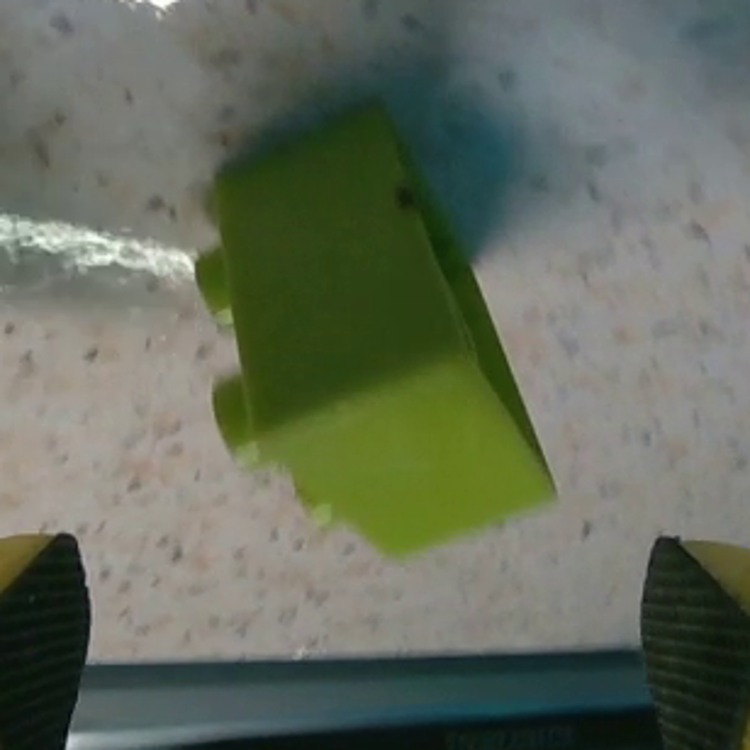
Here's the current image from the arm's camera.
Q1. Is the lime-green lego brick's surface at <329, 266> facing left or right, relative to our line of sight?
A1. Left.

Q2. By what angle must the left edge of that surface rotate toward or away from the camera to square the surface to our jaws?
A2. Turn it 19° toward the camera.

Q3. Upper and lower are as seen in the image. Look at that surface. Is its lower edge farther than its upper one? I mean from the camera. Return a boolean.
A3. False

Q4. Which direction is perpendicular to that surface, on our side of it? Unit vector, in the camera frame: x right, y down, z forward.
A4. (-0.31, -0.46, -0.83)

